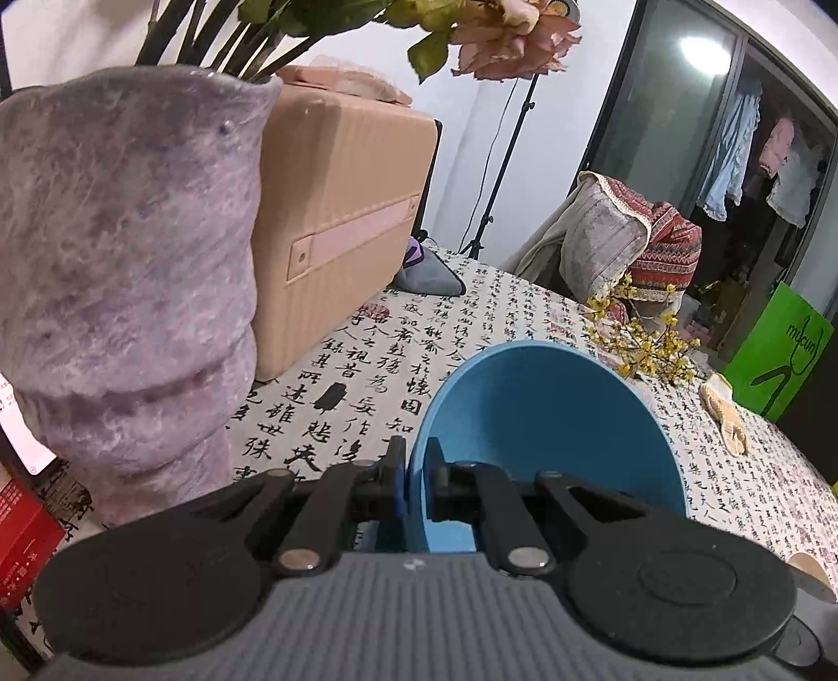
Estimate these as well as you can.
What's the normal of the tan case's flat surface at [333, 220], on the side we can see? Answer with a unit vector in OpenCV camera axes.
(0.91, 0.39, -0.14)
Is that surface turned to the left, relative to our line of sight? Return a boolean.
False
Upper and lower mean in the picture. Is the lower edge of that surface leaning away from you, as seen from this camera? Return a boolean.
True
